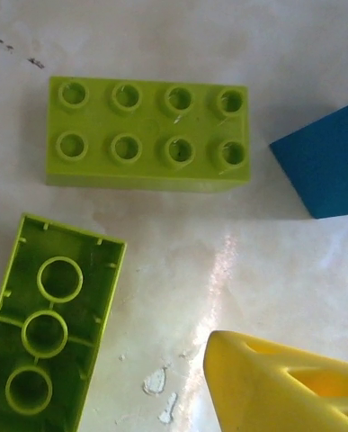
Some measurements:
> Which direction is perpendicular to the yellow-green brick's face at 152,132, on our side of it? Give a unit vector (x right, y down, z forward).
x=0.35, y=-0.09, z=-0.93
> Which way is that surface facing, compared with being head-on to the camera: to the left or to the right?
Right
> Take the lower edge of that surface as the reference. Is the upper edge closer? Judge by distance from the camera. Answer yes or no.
No
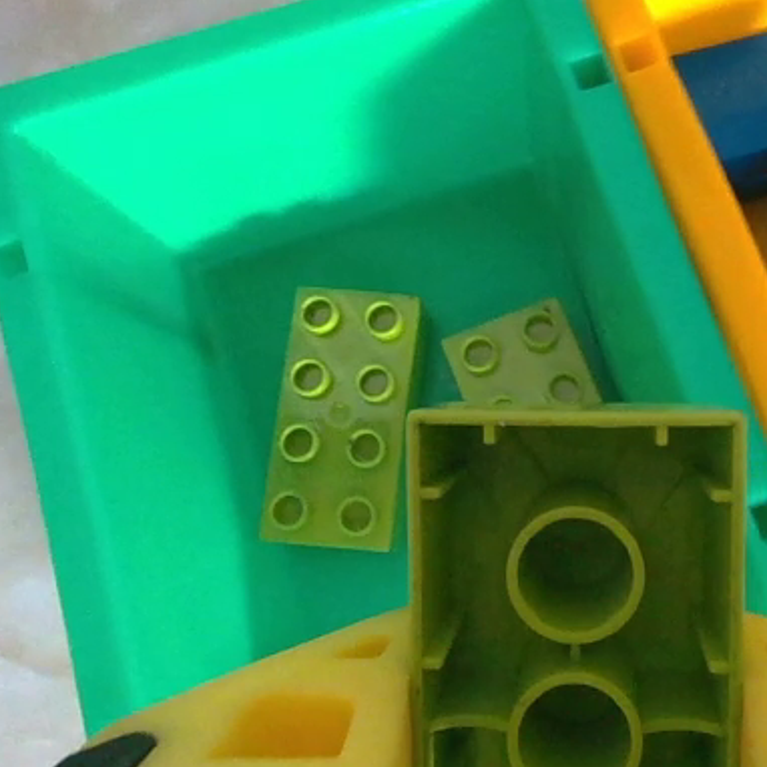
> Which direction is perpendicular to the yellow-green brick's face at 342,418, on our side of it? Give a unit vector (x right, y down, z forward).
x=-0.21, y=-0.17, z=-0.96
